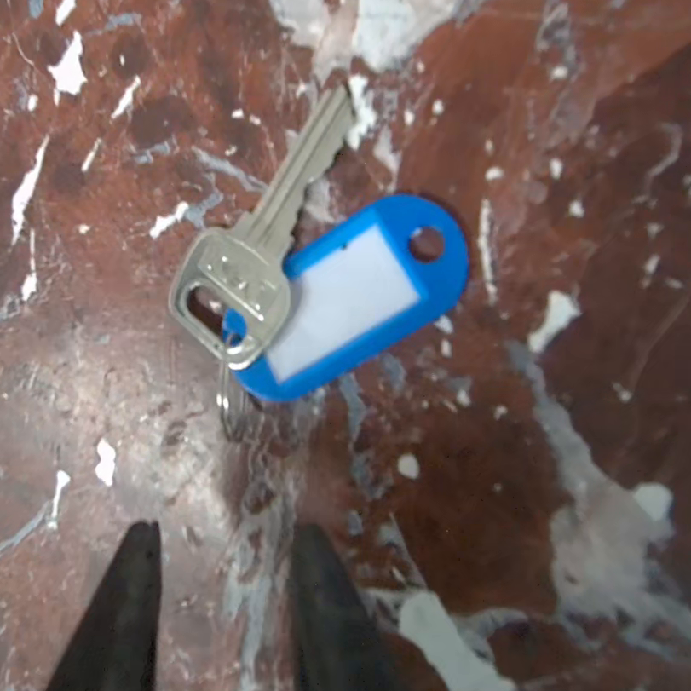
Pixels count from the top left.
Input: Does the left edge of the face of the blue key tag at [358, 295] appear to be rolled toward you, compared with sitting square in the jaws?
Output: Nope
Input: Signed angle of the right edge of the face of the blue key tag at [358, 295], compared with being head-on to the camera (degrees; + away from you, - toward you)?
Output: -5
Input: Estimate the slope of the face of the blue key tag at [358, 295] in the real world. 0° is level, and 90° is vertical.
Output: 2°
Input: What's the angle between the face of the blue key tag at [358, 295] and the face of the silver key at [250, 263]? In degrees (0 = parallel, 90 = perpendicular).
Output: 10°
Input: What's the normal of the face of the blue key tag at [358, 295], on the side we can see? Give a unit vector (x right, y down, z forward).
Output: [-0.10, 0.14, -0.99]
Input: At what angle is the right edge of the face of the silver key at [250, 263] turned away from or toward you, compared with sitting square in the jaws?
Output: 25° toward
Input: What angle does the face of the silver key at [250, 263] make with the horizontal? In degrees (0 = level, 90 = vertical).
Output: 9°
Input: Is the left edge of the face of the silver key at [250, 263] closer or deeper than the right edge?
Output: Deeper
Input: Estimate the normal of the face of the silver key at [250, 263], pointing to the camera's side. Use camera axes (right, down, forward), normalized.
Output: [-0.22, 0.01, -0.98]
